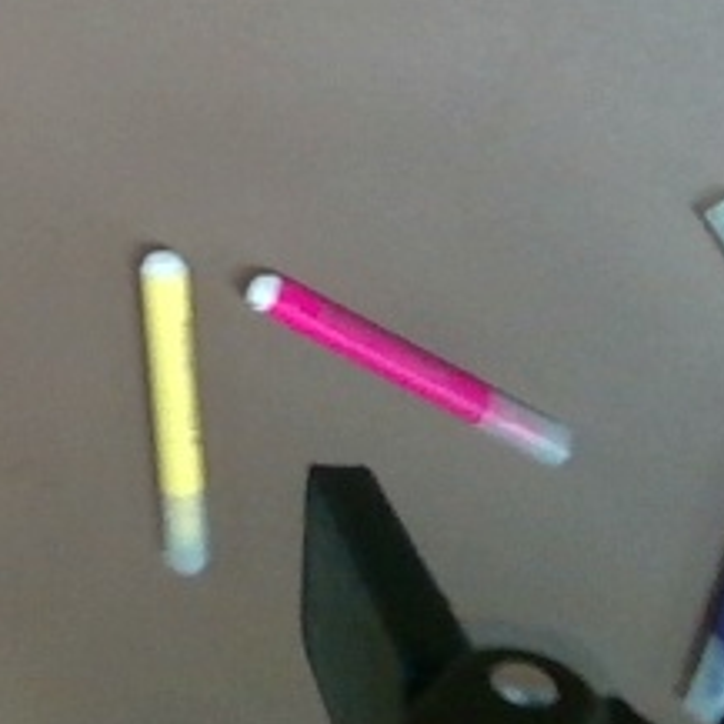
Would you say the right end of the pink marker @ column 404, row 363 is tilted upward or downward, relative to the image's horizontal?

down

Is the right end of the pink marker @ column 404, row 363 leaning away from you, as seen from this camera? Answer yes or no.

yes

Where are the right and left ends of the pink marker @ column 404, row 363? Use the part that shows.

column 570, row 451 and column 251, row 282

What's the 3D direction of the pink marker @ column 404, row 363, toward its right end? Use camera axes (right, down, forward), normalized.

(0.82, 0.42, 0.38)

